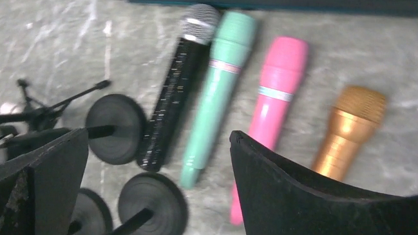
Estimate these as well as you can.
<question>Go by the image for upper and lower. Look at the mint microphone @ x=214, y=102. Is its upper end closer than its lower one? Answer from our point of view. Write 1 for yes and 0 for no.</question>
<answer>1</answer>
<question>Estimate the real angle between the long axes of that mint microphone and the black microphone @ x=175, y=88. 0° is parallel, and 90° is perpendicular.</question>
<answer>3°</answer>
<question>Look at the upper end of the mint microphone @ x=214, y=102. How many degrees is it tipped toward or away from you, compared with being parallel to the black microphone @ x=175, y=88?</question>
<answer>0°</answer>
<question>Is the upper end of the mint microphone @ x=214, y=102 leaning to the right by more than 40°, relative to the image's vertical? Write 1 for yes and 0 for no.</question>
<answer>0</answer>
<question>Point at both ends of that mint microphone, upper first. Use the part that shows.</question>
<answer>x=243, y=13 and x=185, y=188</answer>
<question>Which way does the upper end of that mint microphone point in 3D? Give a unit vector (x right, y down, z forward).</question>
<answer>(0.31, -0.92, -0.22)</answer>
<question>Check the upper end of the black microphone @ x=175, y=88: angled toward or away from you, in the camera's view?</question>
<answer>toward</answer>
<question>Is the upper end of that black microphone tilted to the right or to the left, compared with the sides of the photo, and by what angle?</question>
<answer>20° right</answer>
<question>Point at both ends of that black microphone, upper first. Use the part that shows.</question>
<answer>x=205, y=4 and x=146, y=170</answer>
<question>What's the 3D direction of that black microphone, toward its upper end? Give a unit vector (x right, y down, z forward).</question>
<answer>(0.36, -0.91, -0.23)</answer>
